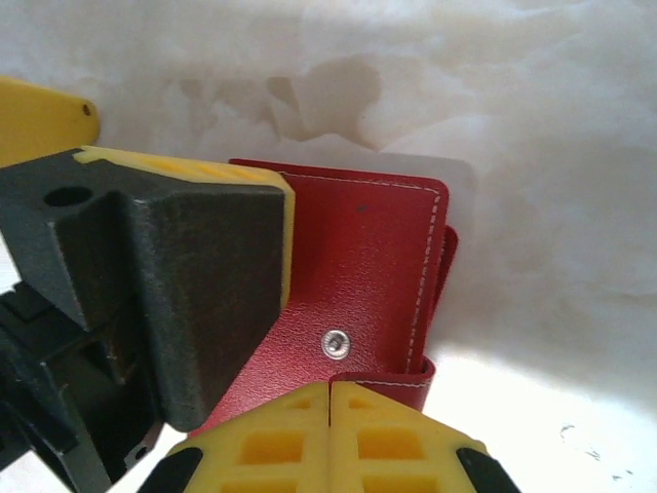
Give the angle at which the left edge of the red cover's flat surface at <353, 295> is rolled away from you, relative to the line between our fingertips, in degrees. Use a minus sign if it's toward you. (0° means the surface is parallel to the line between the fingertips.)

15

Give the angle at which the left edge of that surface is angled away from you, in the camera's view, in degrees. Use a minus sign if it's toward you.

12

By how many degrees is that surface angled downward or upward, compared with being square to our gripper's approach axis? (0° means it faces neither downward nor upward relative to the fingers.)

20° up.

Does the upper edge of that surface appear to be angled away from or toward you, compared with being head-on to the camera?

Toward.

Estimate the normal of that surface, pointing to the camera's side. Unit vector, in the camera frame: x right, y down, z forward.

(-0.26, 0.08, -0.96)

